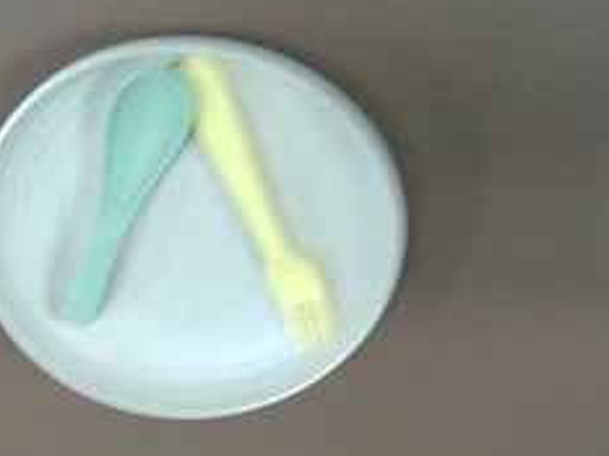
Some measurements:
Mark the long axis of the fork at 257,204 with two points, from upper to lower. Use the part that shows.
189,57 and 323,346
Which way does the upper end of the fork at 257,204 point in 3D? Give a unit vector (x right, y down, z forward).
(-0.36, -0.81, -0.46)
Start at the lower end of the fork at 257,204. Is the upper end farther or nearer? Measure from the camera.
Nearer.
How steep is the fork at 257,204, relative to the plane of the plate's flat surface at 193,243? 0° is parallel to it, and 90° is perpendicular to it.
0°.
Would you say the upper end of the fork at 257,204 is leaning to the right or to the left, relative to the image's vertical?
Left.
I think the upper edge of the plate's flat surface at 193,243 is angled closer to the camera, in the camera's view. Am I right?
Yes.
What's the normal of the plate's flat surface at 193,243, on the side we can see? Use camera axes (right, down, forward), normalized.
(0.07, 0.47, -0.88)
